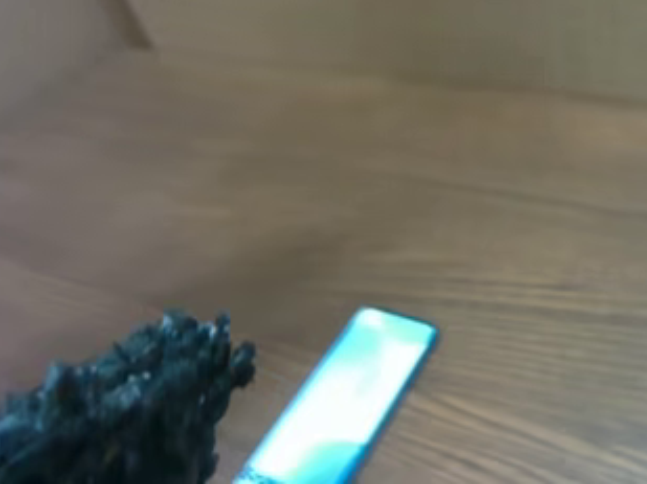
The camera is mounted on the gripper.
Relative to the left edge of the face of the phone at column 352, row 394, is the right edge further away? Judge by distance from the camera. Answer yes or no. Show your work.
Normal (right, down, forward): (-0.36, -0.68, -0.64)
Result: no
